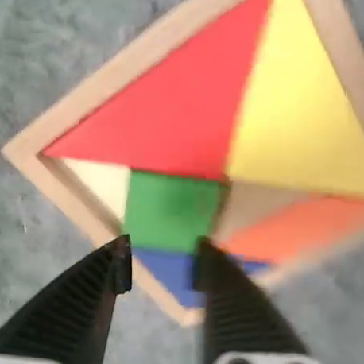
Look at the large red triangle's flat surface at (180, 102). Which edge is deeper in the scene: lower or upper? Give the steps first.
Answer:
Normal (right, down, forward): [0.01, 0.46, -0.89]
Result: lower
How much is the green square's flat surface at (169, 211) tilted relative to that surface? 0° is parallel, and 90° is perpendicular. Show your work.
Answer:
Normal (right, down, forward): [0.03, 0.45, -0.89]
Other normal: [0.01, 0.46, -0.89]
Result: 1 degree
